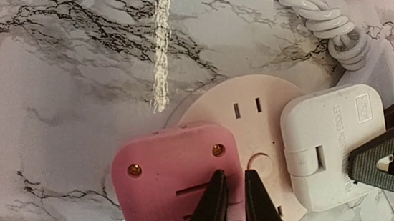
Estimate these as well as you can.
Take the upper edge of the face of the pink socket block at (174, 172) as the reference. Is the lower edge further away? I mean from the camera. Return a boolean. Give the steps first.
Normal (right, down, forward): [0.28, 0.08, -0.96]
Result: True

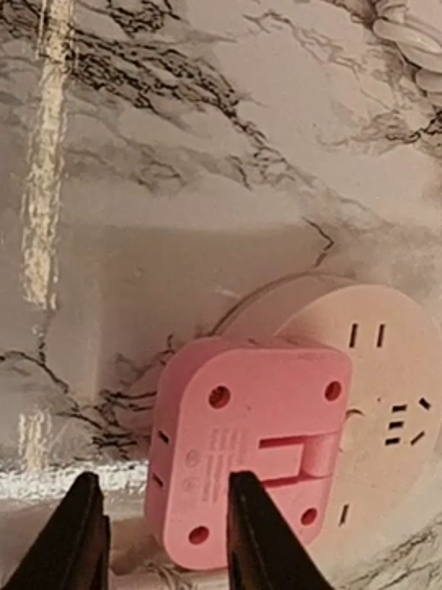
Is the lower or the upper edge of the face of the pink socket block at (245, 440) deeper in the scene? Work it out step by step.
Normal (right, down, forward): [0.46, 0.14, -0.88]
Result: The lower edge.

